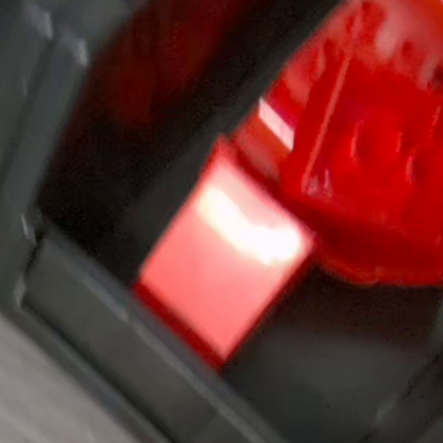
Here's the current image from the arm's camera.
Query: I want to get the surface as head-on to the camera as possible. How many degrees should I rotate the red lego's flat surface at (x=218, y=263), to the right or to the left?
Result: turn it 16 degrees right
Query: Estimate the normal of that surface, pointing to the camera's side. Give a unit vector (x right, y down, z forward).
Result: (-0.27, -0.02, -0.96)
